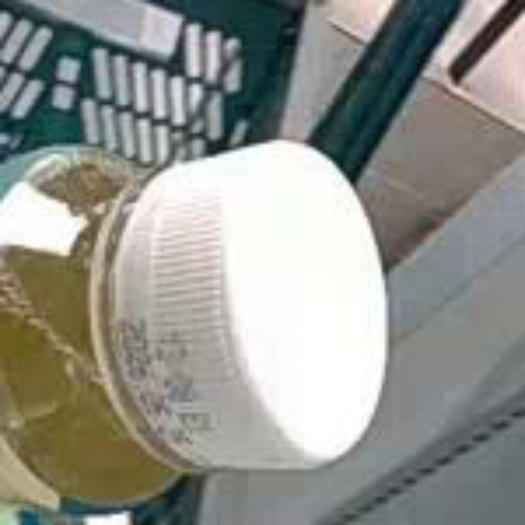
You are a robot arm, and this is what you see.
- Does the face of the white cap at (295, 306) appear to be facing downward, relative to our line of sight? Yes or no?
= no
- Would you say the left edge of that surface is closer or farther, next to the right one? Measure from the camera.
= closer
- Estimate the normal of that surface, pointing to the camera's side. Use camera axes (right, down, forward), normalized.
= x=0.76, y=-0.17, z=-0.63
